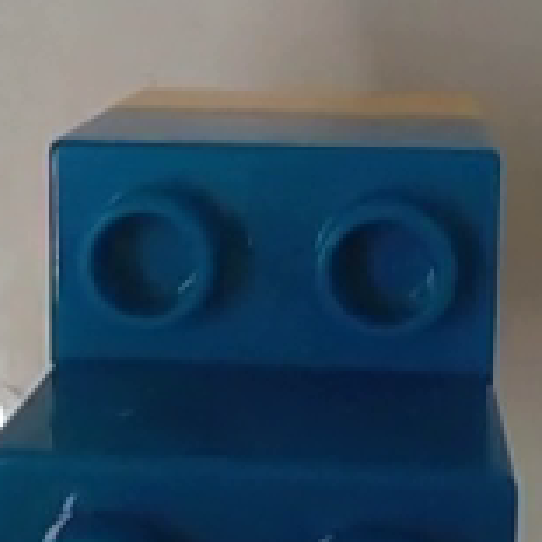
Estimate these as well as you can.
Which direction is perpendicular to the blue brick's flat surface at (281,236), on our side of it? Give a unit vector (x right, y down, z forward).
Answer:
[-0.09, 0.11, -0.99]
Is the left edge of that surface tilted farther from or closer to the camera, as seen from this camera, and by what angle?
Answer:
5° farther.
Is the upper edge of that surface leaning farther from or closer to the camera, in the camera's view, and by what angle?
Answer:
5° closer.
